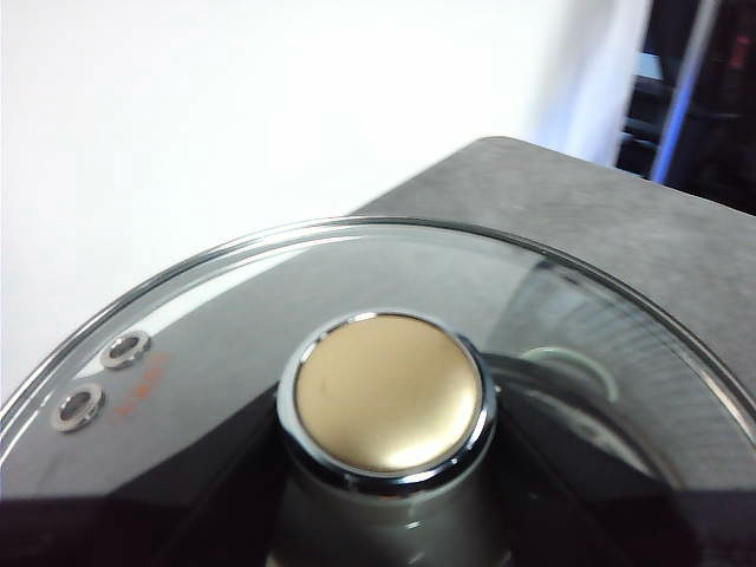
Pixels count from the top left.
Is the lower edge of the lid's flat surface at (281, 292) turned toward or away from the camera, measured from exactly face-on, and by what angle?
43° toward
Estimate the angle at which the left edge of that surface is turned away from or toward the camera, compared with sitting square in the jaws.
1° away
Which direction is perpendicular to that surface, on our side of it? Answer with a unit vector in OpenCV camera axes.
[-0.03, -0.68, -0.73]
